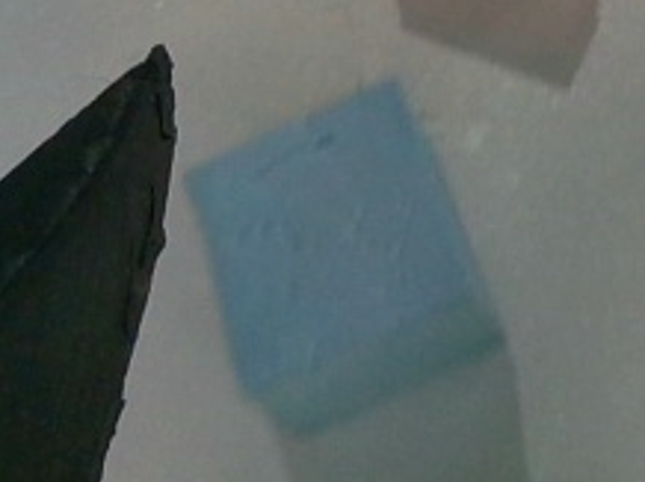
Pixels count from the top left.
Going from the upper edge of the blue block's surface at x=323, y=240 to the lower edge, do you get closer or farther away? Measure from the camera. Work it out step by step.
Normal (right, down, forward): [-0.22, -0.31, -0.92]
Result: Closer
